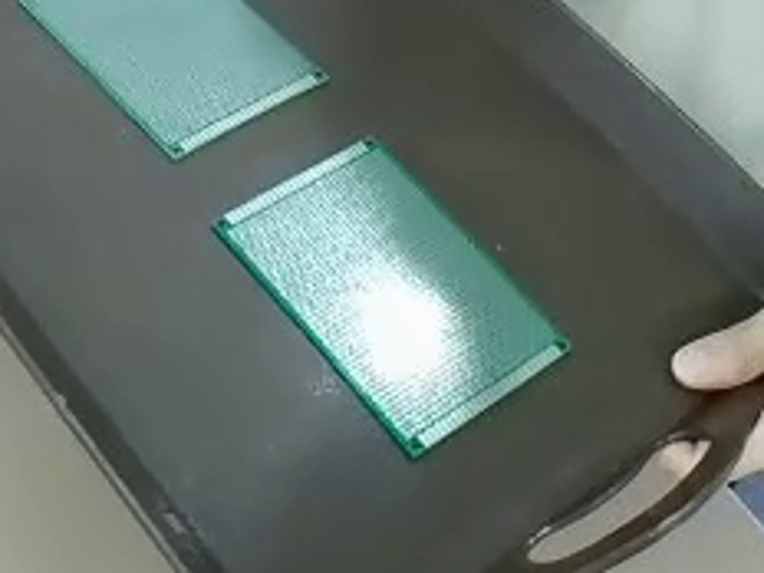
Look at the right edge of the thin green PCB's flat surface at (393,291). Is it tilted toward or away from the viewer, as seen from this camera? away from the viewer
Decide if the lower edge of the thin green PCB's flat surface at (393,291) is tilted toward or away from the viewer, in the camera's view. toward the viewer
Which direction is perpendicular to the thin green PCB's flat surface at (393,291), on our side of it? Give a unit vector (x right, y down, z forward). x=0.14, y=-0.53, z=-0.83
